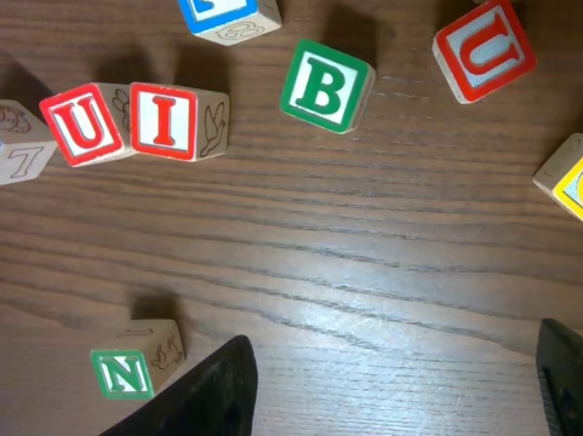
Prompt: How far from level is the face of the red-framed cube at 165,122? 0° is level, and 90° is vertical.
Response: 0°

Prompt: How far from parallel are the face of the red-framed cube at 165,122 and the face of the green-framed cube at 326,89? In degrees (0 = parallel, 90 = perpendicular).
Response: 0°

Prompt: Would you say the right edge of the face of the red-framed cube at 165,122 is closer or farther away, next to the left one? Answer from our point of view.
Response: closer

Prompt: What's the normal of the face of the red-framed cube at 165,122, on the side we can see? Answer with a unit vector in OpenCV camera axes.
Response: (-0.30, 0.27, -0.92)

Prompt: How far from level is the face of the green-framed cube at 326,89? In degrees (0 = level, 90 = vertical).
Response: 1°

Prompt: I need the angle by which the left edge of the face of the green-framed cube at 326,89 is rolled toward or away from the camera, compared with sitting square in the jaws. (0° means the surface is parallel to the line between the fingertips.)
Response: 4° away

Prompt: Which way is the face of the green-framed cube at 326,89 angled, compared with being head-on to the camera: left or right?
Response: left

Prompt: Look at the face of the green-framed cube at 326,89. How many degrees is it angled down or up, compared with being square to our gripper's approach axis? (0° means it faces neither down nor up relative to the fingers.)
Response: 8° up

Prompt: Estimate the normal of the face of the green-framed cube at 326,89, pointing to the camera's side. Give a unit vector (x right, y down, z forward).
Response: (-0.30, 0.28, -0.91)

